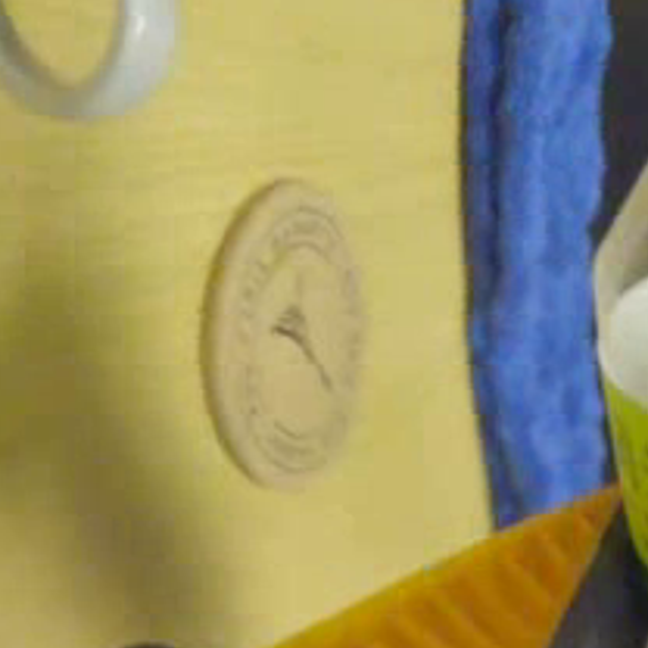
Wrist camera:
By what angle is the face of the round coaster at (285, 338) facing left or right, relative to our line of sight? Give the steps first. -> Normal (right, down, forward): (0.88, 0.02, -0.47)
Result: Right by 60°.
